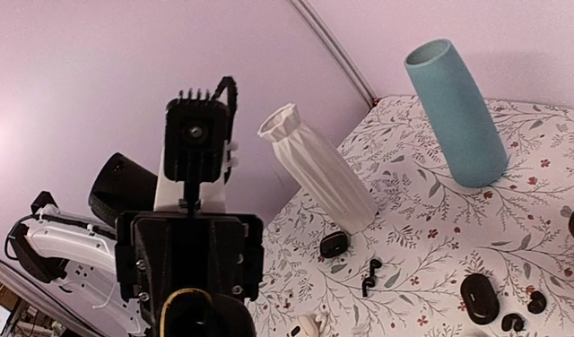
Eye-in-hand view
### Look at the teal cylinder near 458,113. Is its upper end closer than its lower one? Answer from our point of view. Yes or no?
Yes.

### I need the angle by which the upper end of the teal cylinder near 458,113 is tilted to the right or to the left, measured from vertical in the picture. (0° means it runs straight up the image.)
To the left by 24°.

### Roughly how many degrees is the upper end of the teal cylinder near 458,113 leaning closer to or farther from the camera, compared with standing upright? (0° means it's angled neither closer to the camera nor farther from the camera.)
Farther from the camera by 4°.

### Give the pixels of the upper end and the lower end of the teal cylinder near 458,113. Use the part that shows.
423,44 and 486,185

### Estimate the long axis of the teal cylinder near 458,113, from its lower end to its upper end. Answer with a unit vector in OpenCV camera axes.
x=-0.62, y=-0.71, z=-0.34

